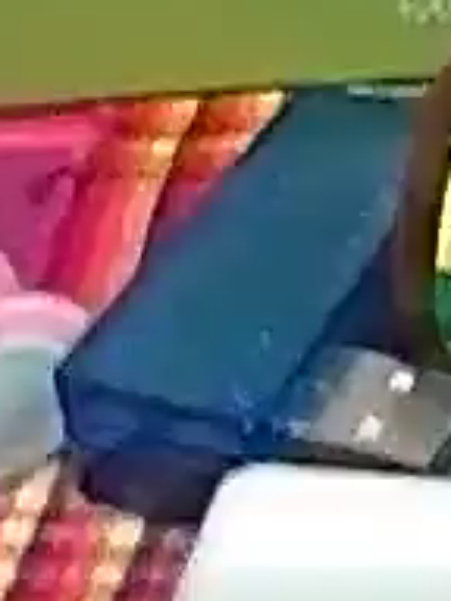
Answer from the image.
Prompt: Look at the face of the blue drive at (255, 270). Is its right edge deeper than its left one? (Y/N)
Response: N

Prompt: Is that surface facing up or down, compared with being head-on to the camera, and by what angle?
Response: 53 degrees up

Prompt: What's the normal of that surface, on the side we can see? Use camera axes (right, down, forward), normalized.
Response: [-0.13, -0.78, -0.61]

